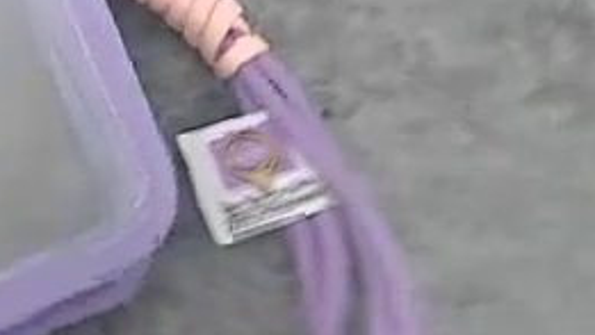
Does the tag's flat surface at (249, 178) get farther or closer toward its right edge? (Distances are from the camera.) Farther.
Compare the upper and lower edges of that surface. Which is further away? The upper edge.
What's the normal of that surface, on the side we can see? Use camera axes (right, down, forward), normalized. x=0.38, y=-0.38, z=-0.84
